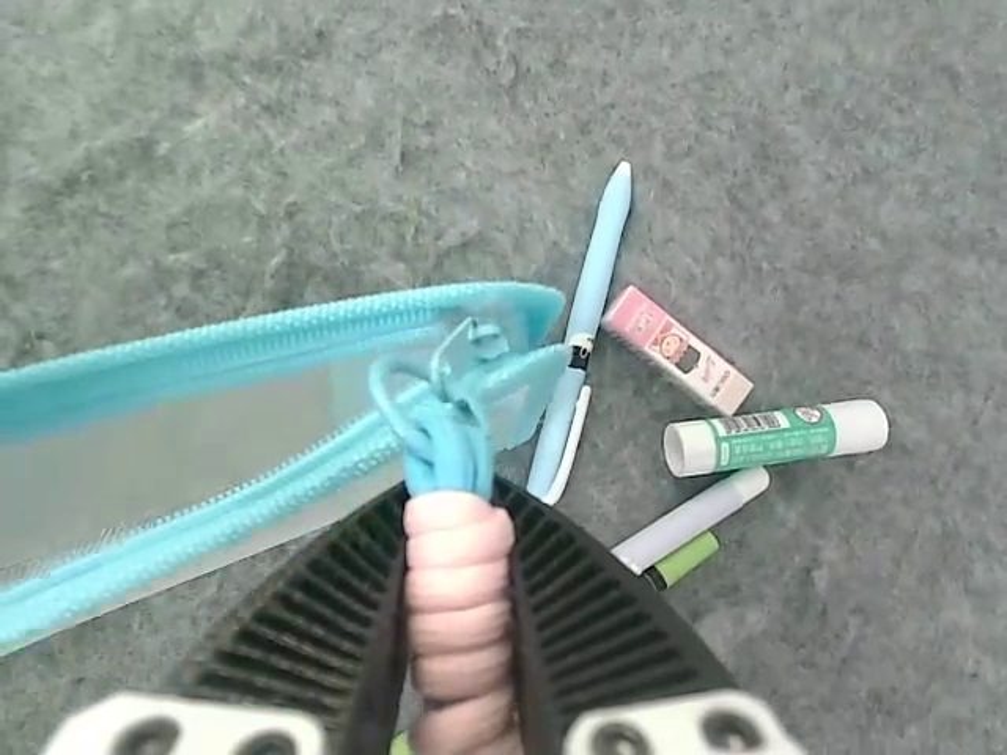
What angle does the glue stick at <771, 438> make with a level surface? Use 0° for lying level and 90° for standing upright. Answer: 0°
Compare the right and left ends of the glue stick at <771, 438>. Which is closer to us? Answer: left
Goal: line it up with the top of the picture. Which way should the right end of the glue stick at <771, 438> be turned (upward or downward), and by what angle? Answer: turn it down by 7°
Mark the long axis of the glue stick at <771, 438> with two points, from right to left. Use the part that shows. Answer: <888, 424> and <664, 451>
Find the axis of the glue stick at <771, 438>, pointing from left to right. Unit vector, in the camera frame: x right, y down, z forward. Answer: [0.98, -0.10, 0.15]
